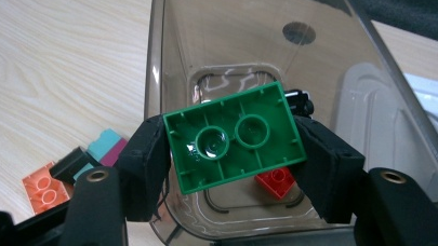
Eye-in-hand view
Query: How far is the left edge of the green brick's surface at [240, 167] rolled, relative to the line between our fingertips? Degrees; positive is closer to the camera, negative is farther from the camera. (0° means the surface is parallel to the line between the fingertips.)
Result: -5
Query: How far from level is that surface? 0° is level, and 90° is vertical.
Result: 20 deg.
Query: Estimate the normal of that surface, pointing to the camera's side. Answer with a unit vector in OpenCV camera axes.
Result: (-0.03, -0.12, -0.99)
